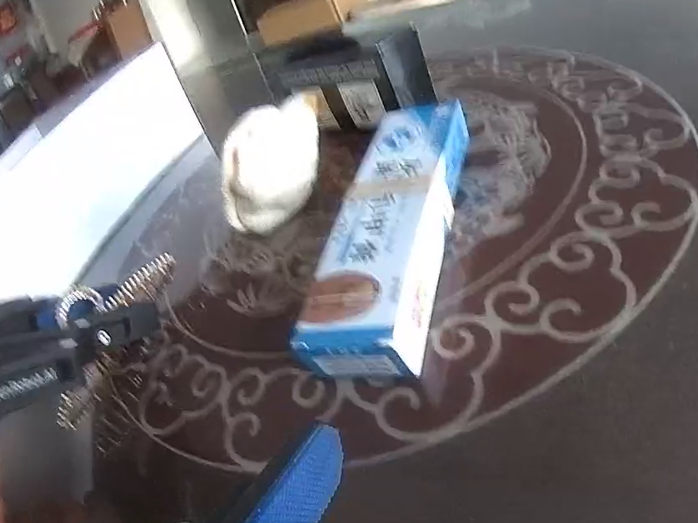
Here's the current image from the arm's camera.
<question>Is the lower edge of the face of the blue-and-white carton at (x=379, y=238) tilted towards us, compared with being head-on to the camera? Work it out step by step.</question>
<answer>Normal (right, down, forward): x=-0.41, y=-0.67, z=-0.62
Result: Yes.</answer>
